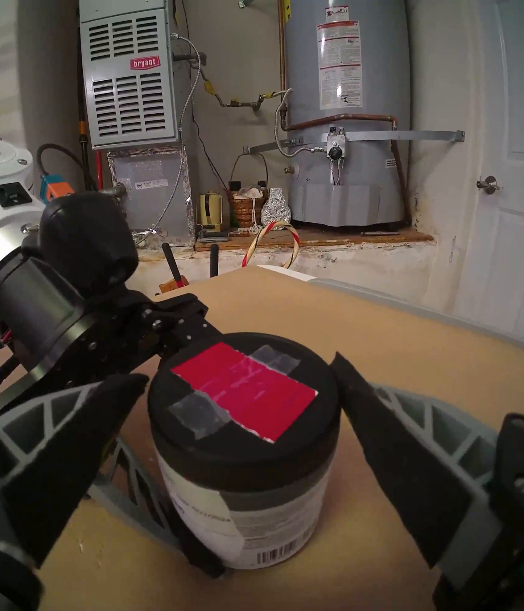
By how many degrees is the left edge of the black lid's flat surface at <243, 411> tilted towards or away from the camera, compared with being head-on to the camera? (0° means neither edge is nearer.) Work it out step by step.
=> Normal (right, down, forward): [0.04, -0.83, -0.55]
Result: 1 degree towards
